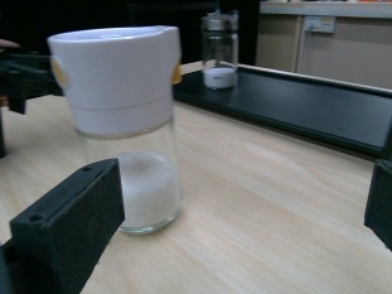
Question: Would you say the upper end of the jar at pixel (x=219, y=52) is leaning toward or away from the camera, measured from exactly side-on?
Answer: Toward

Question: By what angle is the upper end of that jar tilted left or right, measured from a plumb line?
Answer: Right by 1°

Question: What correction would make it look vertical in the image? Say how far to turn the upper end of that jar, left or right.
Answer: 0°

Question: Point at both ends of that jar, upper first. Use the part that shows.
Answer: (x=220, y=11) and (x=219, y=89)

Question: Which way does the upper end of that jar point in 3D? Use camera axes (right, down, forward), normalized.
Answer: [-0.03, -0.89, -0.46]

